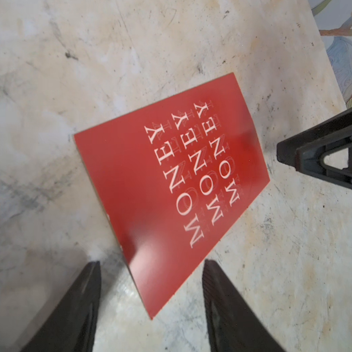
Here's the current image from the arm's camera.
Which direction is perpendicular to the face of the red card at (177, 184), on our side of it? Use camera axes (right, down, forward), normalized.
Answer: x=0.66, y=-0.06, z=-0.75
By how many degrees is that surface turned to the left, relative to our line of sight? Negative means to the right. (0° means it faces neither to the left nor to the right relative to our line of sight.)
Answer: -42
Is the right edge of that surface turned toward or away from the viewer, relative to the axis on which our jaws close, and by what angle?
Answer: away by 36°
